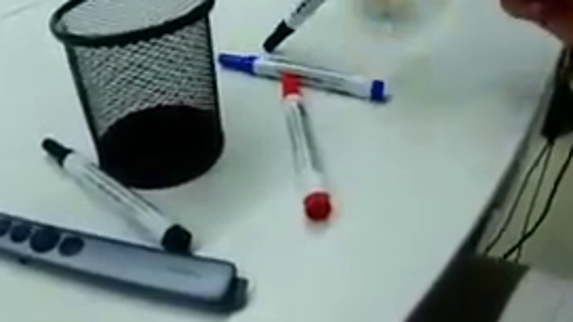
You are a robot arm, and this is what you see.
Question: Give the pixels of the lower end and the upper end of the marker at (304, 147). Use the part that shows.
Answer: (320, 222) and (285, 74)

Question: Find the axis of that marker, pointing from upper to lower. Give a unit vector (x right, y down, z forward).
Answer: x=0.12, y=0.65, z=-0.75

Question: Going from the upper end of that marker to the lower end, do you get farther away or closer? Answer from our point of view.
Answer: closer

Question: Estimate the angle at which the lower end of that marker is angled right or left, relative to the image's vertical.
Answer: 14 degrees right

